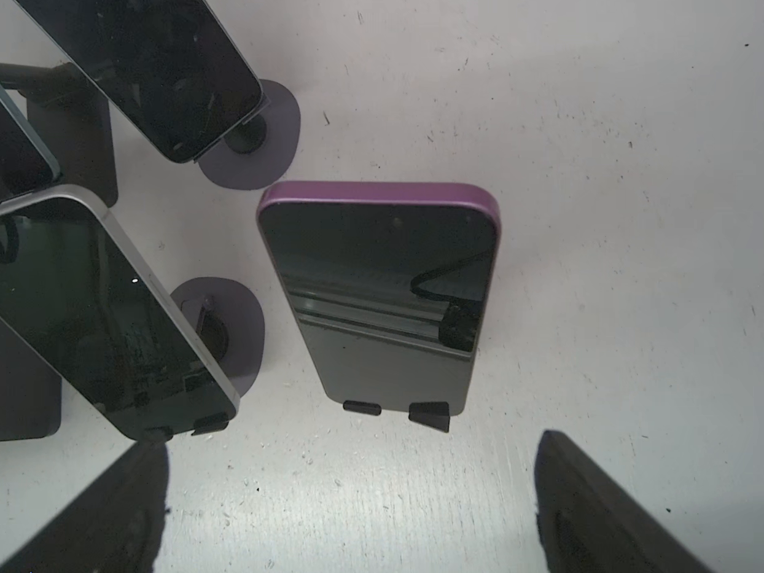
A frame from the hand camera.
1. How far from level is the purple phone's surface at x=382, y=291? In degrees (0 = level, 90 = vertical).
57 degrees
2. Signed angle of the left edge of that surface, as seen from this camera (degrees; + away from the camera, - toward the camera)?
8
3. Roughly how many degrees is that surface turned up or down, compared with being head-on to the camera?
down by 56 degrees
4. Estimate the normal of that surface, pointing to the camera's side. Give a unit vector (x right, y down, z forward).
[-0.08, 0.82, -0.57]
